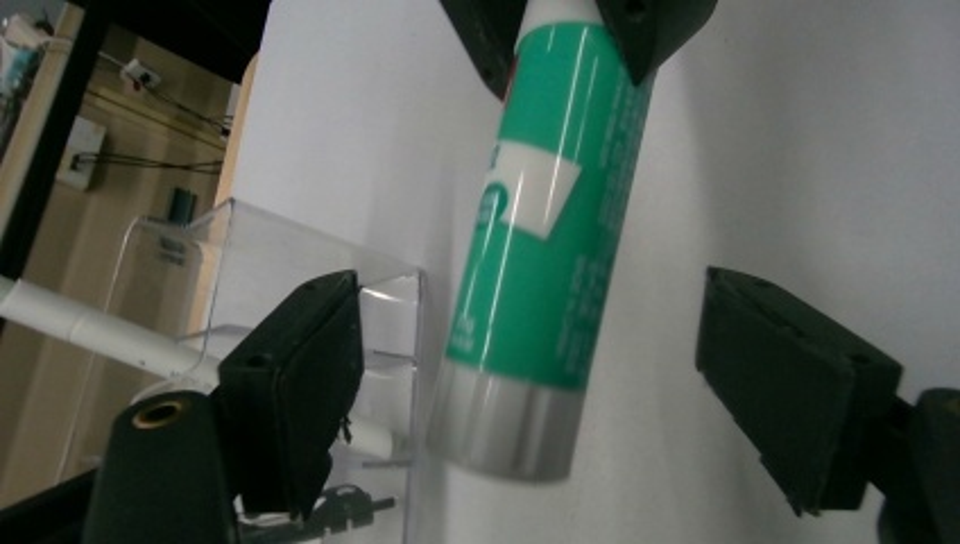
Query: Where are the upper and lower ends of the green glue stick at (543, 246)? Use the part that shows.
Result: (592, 1) and (497, 476)
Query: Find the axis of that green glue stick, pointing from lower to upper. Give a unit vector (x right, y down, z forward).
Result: [0.21, -0.97, 0.09]
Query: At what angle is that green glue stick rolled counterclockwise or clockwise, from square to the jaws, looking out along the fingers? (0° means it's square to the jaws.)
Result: 13° CW.
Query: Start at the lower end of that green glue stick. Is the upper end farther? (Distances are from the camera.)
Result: Yep.
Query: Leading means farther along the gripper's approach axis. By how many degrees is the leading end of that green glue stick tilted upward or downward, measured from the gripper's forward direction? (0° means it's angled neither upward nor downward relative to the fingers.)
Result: 67° up.
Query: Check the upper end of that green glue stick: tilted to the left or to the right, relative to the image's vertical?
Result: Right.
